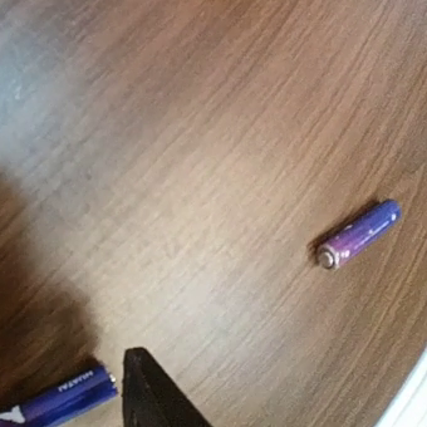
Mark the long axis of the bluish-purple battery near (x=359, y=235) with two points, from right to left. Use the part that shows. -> (x=398, y=205) and (x=318, y=263)
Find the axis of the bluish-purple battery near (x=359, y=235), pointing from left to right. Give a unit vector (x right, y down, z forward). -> [0.82, -0.36, 0.45]
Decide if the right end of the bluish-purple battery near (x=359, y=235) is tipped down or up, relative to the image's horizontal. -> up
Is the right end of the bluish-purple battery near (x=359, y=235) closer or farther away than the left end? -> farther away
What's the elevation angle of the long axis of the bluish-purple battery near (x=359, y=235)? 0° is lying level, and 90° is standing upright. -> 1°
